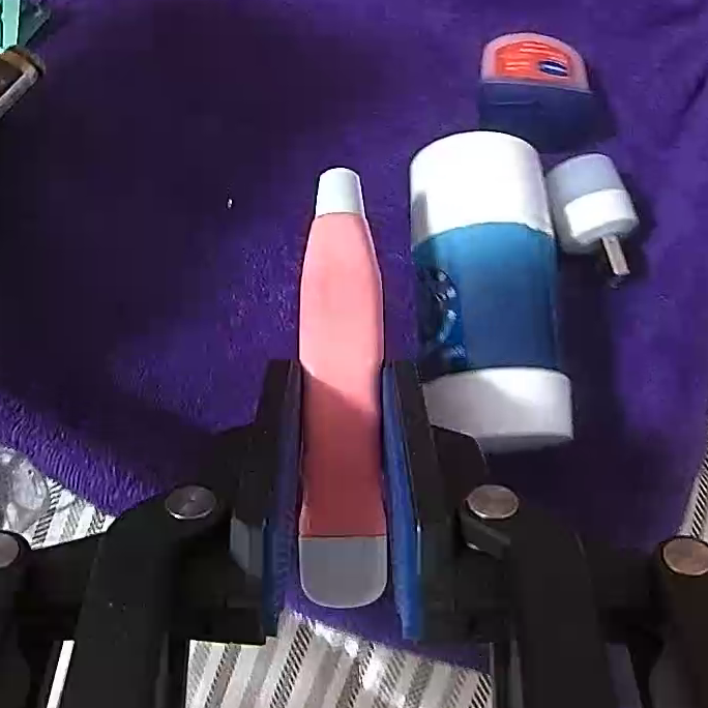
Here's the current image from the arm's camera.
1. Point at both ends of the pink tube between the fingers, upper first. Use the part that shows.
(339, 169) and (343, 607)
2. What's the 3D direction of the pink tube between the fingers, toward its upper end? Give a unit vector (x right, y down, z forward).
x=-0.01, y=-0.97, z=0.25
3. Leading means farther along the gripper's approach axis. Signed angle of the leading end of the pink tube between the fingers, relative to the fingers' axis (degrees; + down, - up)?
-49
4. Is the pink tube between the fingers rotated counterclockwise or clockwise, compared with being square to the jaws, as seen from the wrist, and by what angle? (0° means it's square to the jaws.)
1 deg counterclockwise.
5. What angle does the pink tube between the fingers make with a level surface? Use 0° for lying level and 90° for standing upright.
1 deg.
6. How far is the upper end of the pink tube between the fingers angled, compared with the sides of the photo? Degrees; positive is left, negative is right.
0
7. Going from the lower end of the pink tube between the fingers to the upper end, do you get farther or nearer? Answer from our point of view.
Farther.
